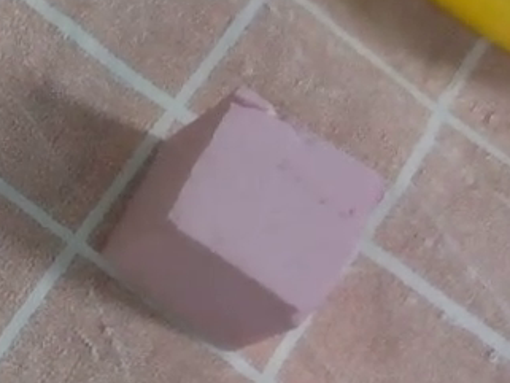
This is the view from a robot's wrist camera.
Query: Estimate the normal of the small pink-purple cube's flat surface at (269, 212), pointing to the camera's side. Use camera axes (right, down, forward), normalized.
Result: x=0.46, y=-0.29, z=-0.84
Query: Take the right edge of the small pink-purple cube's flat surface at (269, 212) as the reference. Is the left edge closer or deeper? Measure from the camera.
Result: Closer
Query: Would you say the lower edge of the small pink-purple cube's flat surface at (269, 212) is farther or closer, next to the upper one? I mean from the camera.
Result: Closer
